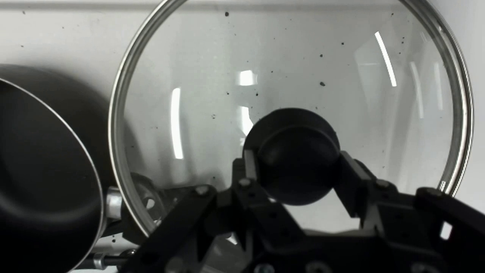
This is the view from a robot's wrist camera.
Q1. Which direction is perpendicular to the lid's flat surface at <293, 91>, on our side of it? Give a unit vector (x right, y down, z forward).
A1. (-0.01, 0.29, -0.96)

